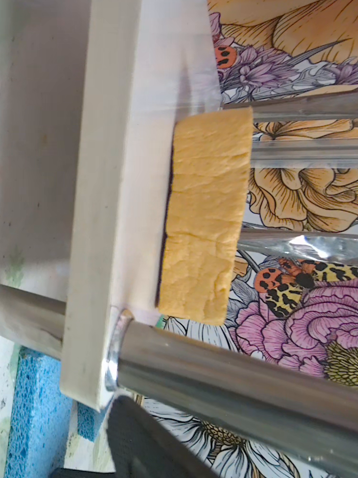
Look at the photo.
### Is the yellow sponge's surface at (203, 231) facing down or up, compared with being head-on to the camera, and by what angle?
10° down

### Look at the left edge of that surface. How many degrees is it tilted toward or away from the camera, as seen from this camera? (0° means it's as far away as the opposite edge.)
1° away from the camera

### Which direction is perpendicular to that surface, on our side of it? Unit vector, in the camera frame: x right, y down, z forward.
[-0.07, 0.19, -0.98]

